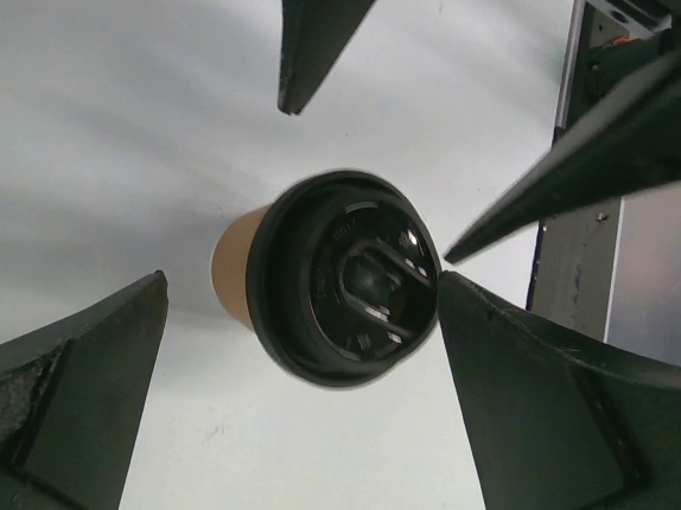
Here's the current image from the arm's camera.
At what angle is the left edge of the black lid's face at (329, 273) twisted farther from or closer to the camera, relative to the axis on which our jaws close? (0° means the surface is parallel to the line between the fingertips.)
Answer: closer by 31°
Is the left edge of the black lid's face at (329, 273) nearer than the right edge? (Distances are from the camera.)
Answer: yes
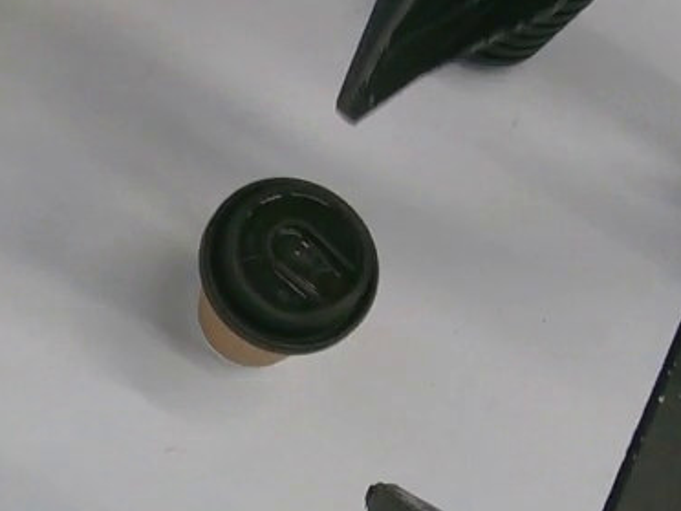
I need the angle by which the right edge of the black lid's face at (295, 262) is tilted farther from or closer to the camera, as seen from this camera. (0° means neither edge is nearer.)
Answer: farther by 20°
